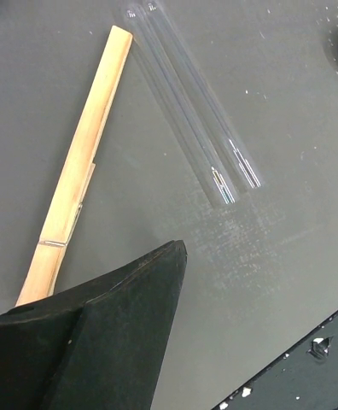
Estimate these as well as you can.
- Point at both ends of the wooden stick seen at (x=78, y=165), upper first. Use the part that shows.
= (x=123, y=30) and (x=33, y=306)
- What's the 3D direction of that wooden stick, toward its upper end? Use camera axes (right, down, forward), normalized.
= x=0.22, y=-0.95, z=0.20
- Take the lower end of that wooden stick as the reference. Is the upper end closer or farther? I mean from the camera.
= Farther
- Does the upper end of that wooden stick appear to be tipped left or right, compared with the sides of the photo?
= Right
